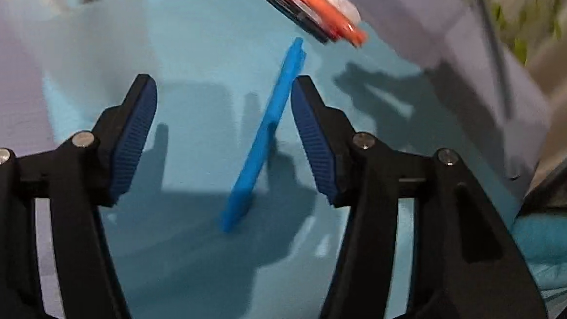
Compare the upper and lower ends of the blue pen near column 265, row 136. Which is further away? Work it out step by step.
Ends: upper column 299, row 36; lower column 224, row 231
Axis, lower to upper (right, down, forward): x=0.28, y=-0.90, z=0.32
Result: the upper end

